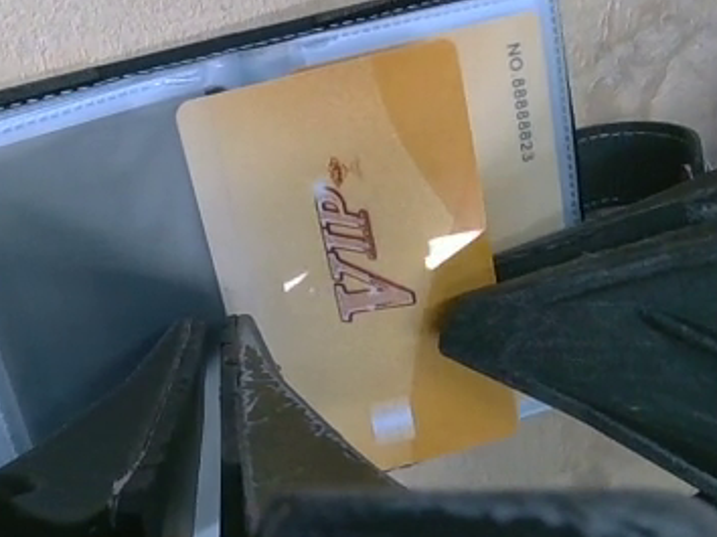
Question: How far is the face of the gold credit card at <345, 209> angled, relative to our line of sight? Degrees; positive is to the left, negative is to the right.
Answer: -17

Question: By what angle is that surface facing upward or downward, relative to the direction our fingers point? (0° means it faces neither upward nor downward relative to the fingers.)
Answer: Up by 36 degrees

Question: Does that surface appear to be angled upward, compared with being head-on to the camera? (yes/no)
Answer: No

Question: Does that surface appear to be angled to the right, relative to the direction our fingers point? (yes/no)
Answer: Yes

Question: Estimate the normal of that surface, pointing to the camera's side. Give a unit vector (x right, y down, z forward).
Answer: (0.30, 0.27, -0.91)

